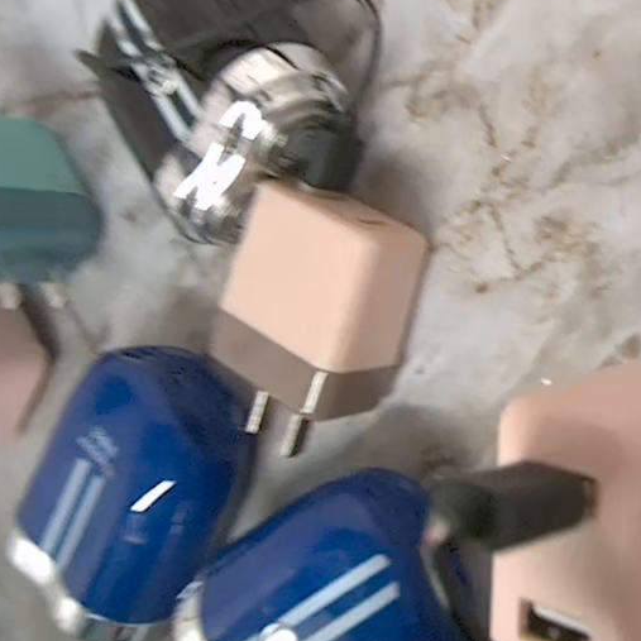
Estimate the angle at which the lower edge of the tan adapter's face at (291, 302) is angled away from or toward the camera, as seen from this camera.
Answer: 2° away
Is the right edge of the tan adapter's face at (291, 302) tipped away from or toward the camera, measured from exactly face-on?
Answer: toward
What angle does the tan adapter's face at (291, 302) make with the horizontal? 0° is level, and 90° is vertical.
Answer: 2°
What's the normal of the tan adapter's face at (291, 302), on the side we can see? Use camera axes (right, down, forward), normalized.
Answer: x=-0.68, y=0.05, z=-0.73
